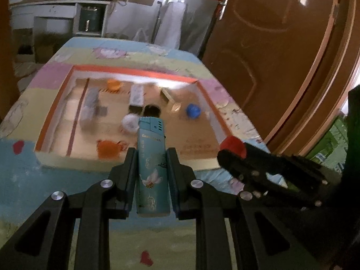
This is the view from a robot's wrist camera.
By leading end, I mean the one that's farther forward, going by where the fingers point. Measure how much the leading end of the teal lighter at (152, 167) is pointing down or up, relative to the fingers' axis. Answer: 33° up
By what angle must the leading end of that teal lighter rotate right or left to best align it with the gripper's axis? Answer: 0°
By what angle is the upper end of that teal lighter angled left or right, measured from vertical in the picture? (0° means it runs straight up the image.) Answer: 1° left
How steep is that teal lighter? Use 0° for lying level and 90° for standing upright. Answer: 8°
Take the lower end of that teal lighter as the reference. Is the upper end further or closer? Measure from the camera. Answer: Further
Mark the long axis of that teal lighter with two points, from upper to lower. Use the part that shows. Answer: (151, 116) and (153, 216)
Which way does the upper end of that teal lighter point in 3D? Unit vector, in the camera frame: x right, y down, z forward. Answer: x=-0.11, y=-0.83, z=0.54
